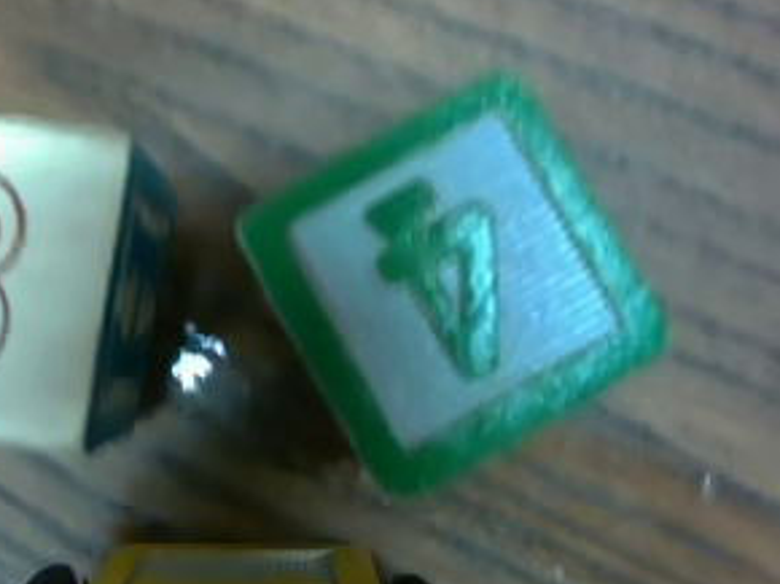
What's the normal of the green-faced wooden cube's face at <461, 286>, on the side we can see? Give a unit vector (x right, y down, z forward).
x=0.12, y=-0.04, z=-0.99
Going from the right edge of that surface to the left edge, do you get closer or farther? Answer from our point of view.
closer
